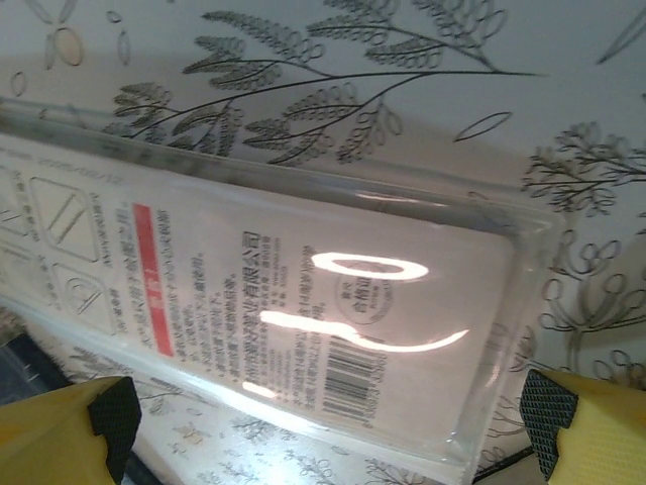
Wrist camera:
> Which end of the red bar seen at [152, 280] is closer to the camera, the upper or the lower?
upper
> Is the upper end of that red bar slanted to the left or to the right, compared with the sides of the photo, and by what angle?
left by 9 degrees
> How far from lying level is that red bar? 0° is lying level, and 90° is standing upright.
2 degrees
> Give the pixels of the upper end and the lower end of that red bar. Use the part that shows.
[140, 203] and [164, 358]
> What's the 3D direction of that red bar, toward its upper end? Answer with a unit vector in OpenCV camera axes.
[0.05, -0.90, -0.43]
